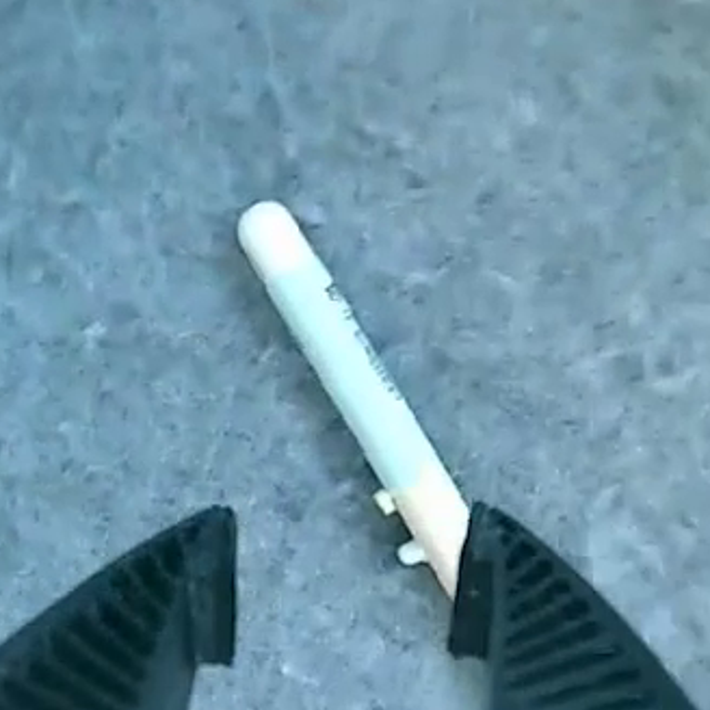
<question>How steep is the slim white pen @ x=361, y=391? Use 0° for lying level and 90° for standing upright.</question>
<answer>2°</answer>
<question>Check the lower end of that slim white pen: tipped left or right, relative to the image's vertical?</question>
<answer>right</answer>
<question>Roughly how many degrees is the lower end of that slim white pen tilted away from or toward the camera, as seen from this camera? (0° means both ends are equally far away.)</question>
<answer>away from the camera by 2°</answer>
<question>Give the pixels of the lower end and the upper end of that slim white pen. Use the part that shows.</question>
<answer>x=476, y=581 and x=250, y=206</answer>
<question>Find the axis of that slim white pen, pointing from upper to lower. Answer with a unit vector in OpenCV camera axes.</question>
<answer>(0.52, 0.86, 0.01)</answer>
